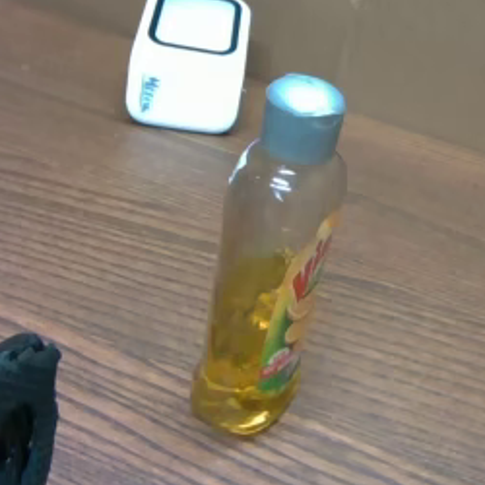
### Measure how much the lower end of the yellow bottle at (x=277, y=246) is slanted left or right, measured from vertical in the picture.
left by 12°

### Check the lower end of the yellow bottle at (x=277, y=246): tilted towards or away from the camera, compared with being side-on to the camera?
away from the camera

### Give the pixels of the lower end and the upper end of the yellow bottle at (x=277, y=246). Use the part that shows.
(x=238, y=433) and (x=313, y=77)

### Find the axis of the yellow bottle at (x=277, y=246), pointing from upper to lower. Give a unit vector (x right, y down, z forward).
(-0.15, 0.85, 0.51)

